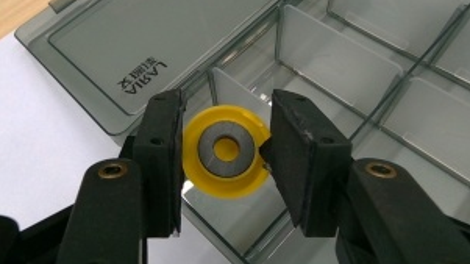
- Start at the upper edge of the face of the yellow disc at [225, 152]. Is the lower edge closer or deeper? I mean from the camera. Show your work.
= Normal (right, down, forward): [0.12, -0.24, -0.96]
Result: Closer.
